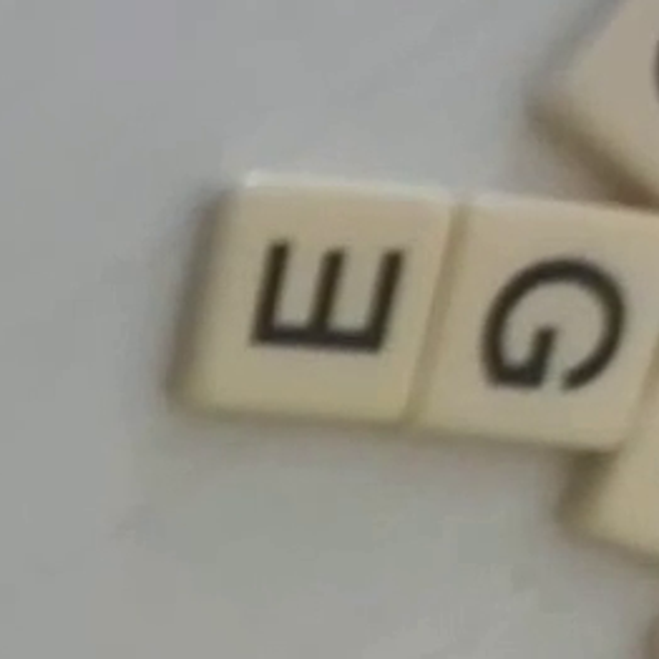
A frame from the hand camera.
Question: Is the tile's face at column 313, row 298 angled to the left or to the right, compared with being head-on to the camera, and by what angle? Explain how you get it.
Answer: Normal (right, down, forward): x=0.48, y=0.02, z=-0.88
Result: to the right by 28 deg

